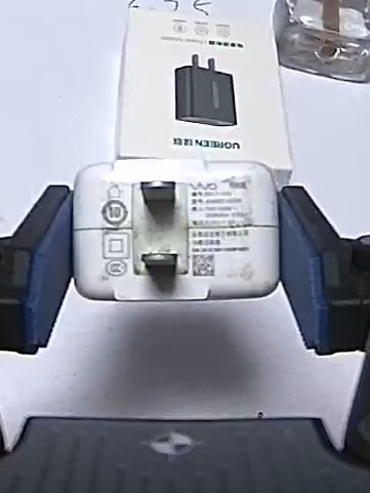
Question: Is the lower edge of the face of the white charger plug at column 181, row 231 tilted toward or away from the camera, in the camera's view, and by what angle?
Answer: 1° toward

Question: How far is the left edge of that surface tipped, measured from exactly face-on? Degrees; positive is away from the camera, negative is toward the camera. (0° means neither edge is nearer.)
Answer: -2

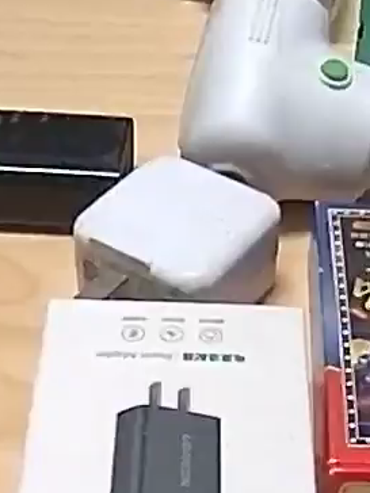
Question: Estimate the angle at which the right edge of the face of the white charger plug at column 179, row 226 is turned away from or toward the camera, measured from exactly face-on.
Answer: 4° away

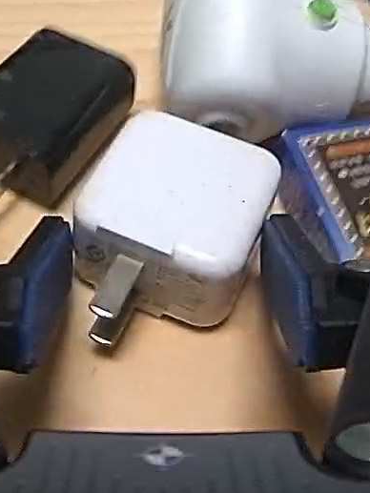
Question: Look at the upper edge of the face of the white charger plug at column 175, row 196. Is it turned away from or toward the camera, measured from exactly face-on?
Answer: away

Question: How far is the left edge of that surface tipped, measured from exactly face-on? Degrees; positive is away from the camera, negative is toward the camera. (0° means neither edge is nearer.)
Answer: -4

